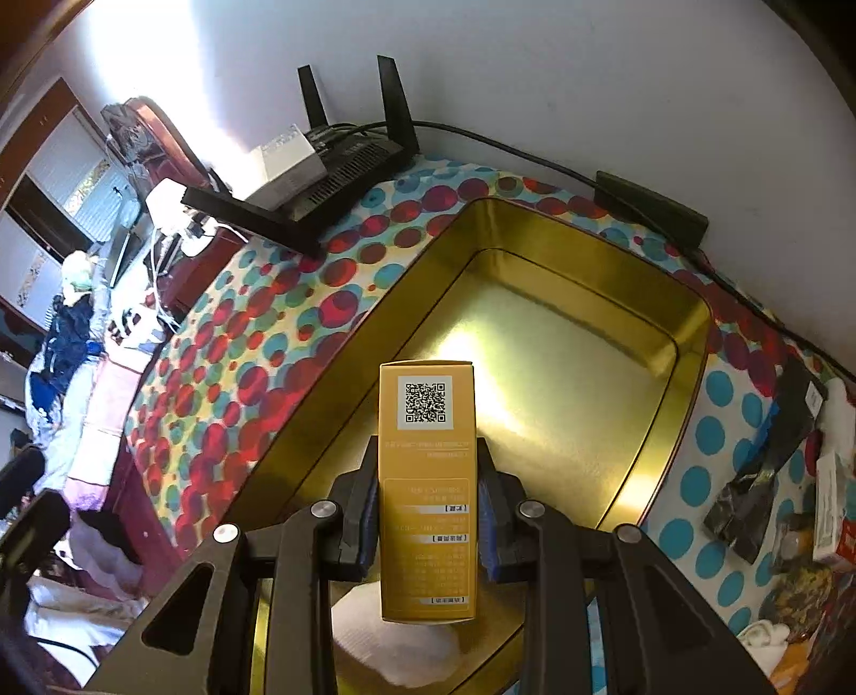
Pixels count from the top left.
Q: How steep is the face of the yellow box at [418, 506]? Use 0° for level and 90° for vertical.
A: 12°
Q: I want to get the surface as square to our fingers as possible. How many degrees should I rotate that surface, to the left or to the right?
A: Turn it 3° right
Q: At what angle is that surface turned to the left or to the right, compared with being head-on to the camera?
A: 4° left
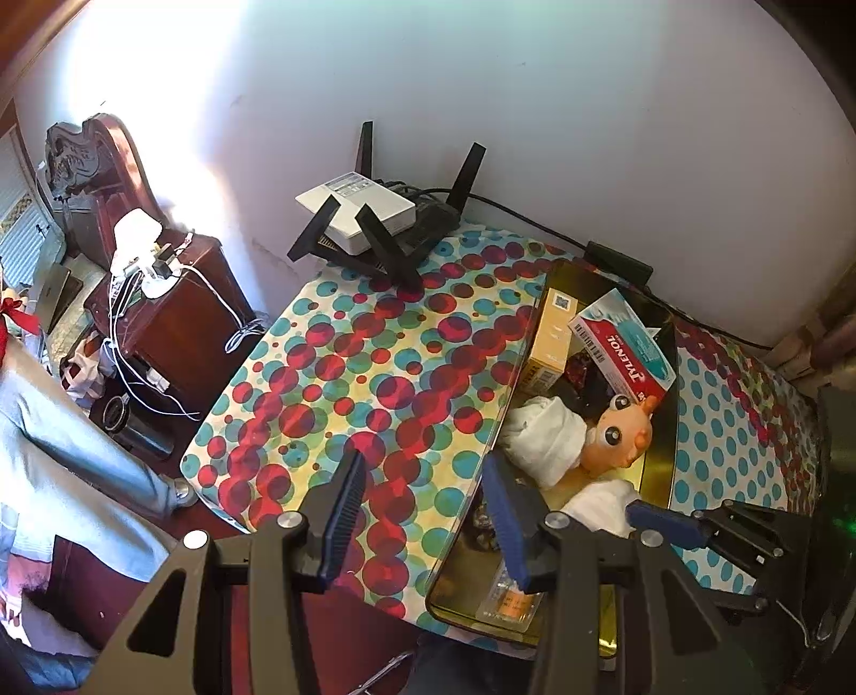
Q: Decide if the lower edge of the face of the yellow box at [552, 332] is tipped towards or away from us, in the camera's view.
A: Towards
